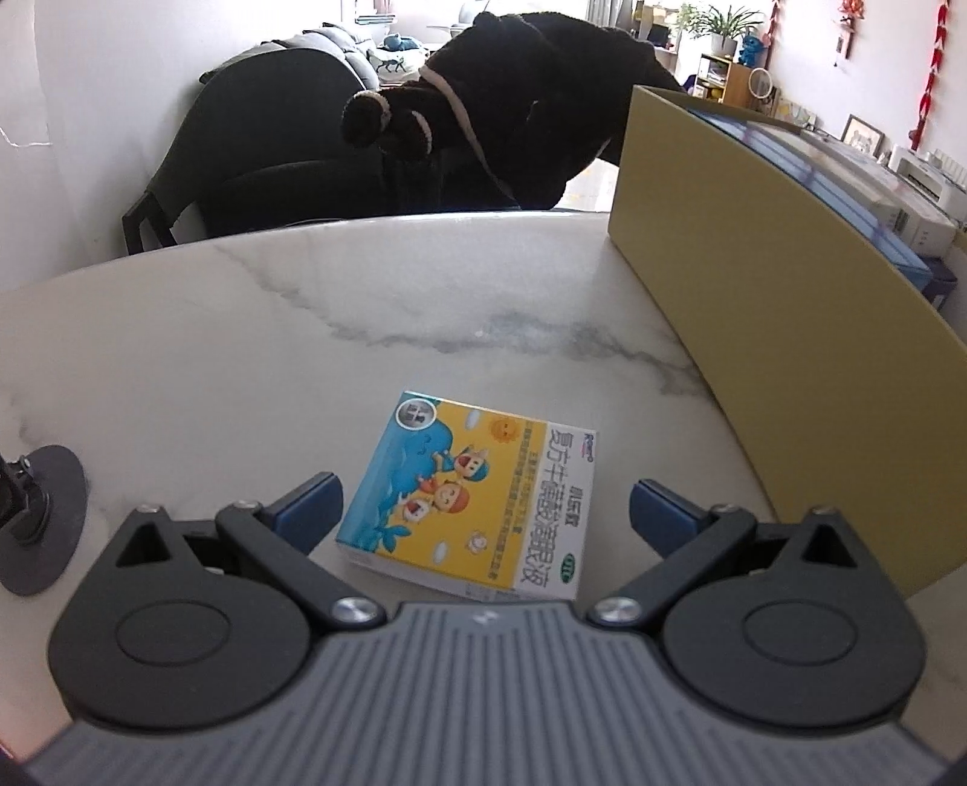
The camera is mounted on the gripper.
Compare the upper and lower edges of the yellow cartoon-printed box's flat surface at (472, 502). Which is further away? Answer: The upper edge
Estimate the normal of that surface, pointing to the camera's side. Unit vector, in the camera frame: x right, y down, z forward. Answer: [0.04, -0.65, -0.76]
